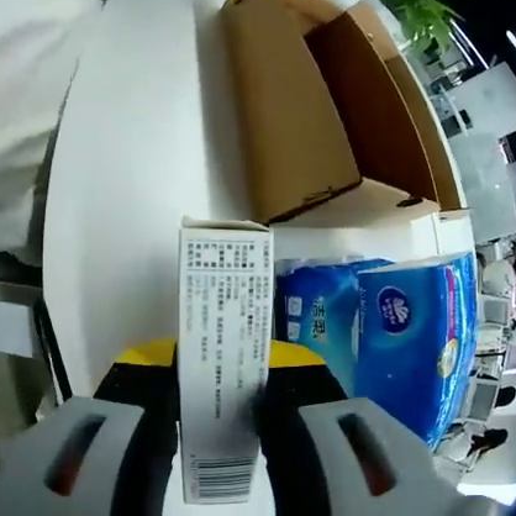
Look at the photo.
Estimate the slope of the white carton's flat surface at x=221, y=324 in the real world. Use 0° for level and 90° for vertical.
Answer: 20°
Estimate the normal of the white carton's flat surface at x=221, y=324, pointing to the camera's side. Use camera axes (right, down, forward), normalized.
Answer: (0.25, 0.02, -0.97)
